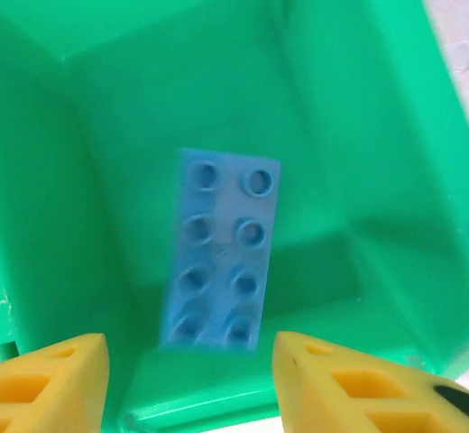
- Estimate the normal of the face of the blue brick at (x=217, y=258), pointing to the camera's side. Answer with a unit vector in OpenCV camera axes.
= [0.00, -0.02, -1.00]
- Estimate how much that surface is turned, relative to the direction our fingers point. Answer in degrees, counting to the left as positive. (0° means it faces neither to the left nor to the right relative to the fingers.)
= 8
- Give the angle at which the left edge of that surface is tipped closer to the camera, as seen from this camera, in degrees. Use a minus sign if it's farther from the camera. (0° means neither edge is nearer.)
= -3
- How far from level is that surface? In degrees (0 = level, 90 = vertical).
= 3°
